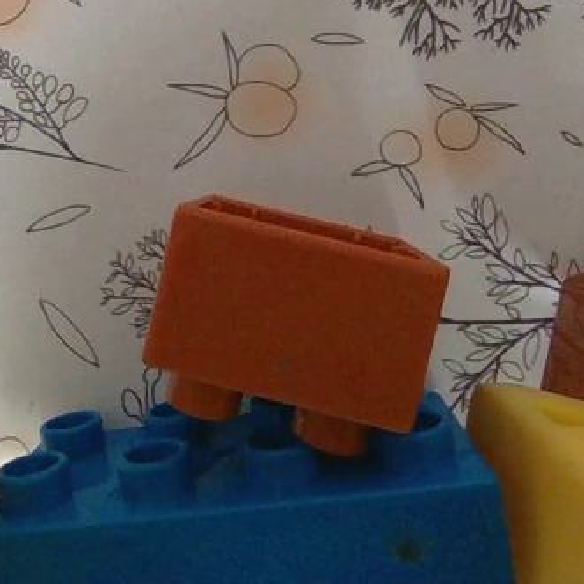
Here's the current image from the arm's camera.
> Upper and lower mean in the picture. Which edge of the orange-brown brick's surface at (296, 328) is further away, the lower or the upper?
The lower edge
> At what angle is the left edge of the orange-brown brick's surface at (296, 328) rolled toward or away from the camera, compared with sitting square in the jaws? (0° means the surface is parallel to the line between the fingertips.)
7° away from the camera
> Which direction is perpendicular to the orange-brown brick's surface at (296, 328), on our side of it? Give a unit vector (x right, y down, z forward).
[-0.02, 0.13, -0.99]
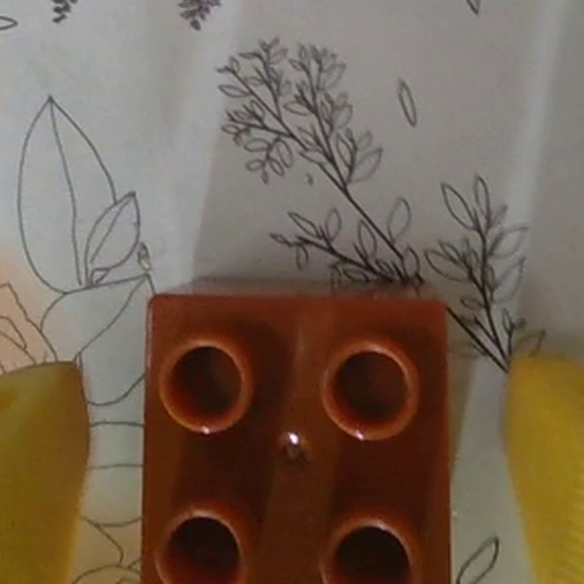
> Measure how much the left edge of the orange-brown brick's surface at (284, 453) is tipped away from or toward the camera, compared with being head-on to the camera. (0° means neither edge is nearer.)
8° away from the camera
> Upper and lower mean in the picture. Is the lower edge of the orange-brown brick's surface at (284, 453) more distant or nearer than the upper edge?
More distant
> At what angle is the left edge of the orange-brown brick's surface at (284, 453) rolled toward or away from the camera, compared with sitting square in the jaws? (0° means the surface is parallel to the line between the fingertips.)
7° away from the camera
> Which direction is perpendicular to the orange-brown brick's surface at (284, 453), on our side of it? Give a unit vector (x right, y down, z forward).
[-0.12, 0.08, -0.99]
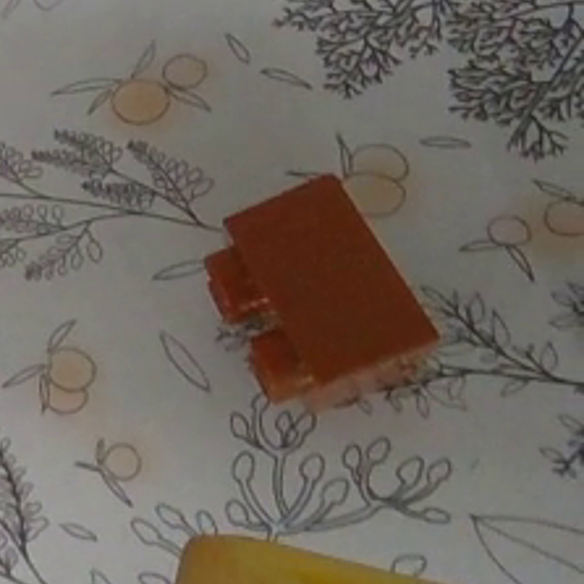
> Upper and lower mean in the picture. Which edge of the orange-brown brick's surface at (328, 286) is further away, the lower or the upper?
The upper edge
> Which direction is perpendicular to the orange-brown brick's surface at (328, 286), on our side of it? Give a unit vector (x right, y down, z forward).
[0.04, -0.25, -0.97]
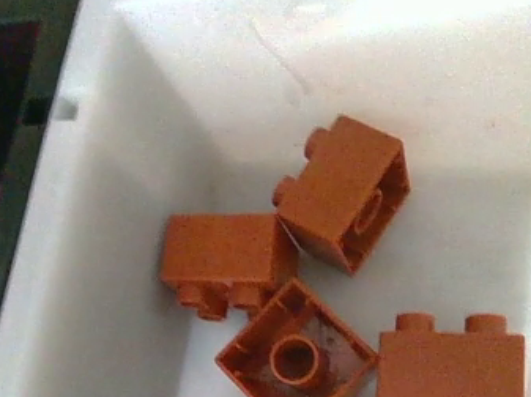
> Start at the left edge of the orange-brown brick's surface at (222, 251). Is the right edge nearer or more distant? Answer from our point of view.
Nearer
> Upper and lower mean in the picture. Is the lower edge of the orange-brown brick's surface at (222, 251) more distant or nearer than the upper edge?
Nearer
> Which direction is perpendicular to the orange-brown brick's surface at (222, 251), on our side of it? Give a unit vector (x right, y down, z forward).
[-0.27, -0.43, -0.86]
